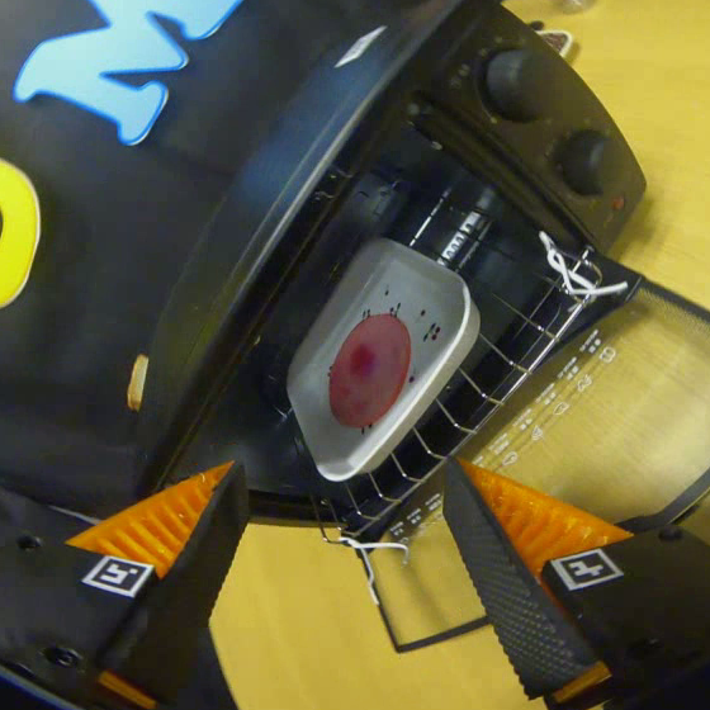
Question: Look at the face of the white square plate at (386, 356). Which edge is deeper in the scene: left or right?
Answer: left

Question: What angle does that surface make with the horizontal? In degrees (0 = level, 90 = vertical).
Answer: 3 degrees

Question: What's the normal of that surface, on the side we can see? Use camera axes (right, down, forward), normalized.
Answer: [-0.81, -0.30, -0.51]

